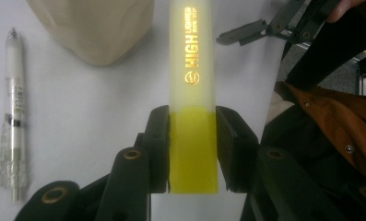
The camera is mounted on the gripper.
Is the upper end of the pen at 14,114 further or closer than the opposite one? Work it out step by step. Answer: Ends: upper 15,28; lower 12,202
Axis, lower to upper (right, down, forward): (-0.25, -0.92, 0.30)
Result: further
